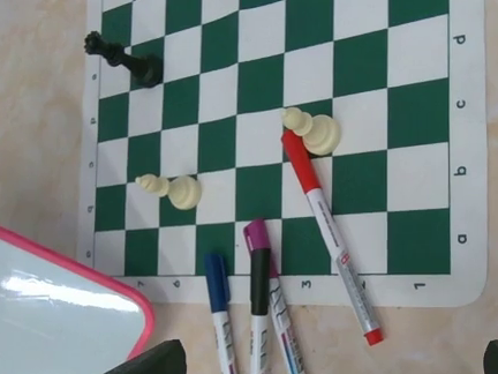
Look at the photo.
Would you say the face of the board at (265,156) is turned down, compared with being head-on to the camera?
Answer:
no
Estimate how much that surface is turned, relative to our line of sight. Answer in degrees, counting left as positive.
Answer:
37
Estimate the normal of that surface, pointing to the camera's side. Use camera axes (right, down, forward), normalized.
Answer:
x=-0.61, y=-0.19, z=-0.77
